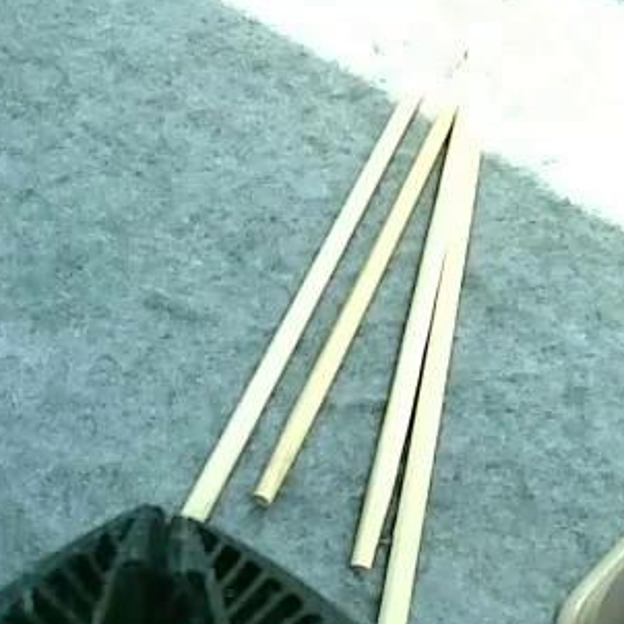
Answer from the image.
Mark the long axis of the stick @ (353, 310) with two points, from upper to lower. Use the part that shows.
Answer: (451, 107) and (261, 504)
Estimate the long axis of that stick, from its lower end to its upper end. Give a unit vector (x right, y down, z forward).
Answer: [0.35, -0.69, 0.63]
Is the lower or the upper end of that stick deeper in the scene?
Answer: the upper end
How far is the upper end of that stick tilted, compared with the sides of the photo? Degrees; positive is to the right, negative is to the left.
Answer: 26
